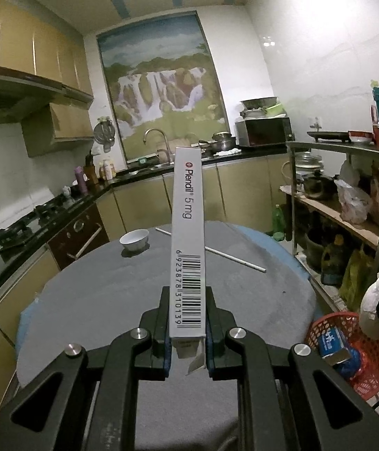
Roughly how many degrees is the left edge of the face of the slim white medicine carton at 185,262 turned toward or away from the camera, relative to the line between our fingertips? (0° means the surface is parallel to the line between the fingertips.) toward the camera by 4 degrees
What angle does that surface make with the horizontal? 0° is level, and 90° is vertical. 45 degrees
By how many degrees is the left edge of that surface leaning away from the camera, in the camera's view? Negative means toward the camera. -6
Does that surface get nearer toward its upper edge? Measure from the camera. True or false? false
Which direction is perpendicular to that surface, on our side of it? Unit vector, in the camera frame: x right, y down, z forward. [0.12, -0.43, -0.90]
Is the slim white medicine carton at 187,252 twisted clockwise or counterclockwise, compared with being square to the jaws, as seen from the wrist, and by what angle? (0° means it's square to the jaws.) 0 degrees
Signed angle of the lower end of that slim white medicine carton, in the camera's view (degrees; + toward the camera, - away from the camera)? 25
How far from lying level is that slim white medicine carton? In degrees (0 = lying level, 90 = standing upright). 40 degrees
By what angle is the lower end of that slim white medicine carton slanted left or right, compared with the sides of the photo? 0 degrees
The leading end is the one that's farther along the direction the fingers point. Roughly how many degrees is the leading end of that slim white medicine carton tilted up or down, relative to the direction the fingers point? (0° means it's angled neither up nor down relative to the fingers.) up by 52 degrees
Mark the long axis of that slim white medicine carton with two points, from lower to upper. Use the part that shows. 188,357 and 186,147
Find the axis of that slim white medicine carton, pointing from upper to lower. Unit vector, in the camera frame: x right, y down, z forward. [0.01, 0.90, -0.44]
